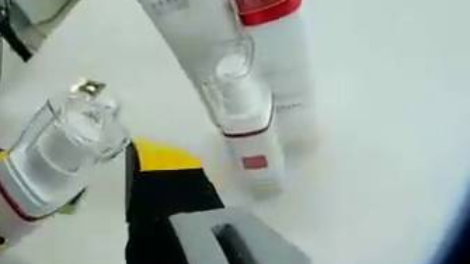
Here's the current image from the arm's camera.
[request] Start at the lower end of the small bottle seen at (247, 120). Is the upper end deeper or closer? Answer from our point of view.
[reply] Closer
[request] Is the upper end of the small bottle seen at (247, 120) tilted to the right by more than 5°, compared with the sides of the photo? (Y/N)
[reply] N
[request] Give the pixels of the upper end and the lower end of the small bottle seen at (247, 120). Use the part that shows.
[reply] (221, 44) and (264, 197)
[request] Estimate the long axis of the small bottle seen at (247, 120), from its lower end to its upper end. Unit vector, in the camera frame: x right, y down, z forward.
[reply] (-0.26, -0.67, -0.70)
